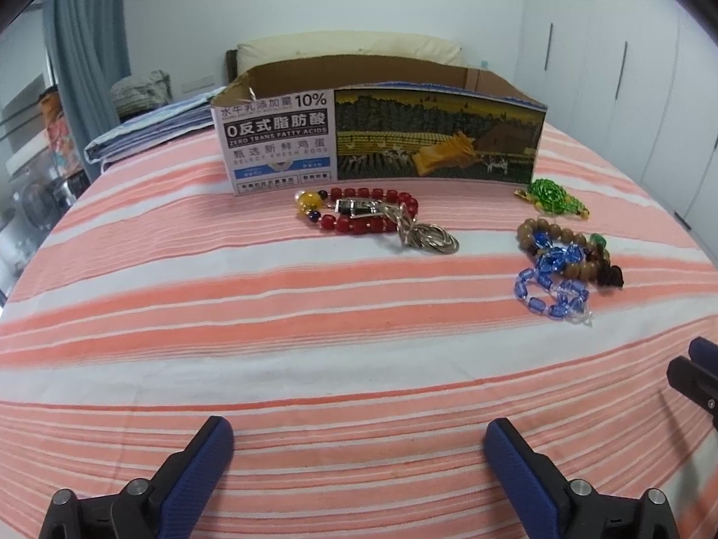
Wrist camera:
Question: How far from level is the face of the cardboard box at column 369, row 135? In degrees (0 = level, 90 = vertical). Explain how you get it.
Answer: Normal (right, down, forward): x=0.13, y=0.68, z=-0.72
Up: x=0.00, y=-0.74, z=-0.67
Result: 89 deg

